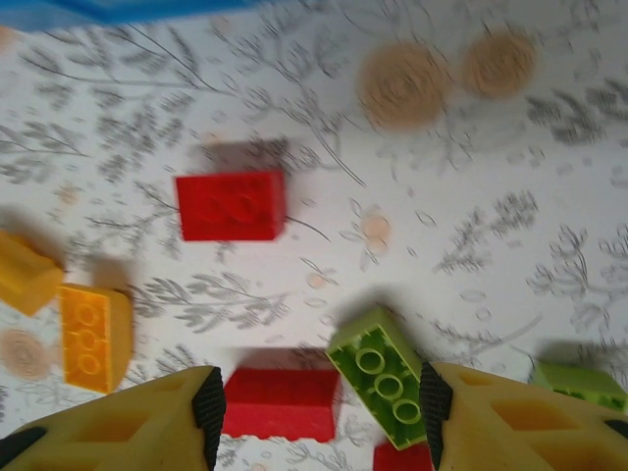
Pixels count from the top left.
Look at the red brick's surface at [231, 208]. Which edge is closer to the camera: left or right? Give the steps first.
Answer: Normal (right, down, forward): x=-0.22, y=0.25, z=-0.94
Result: The right edge
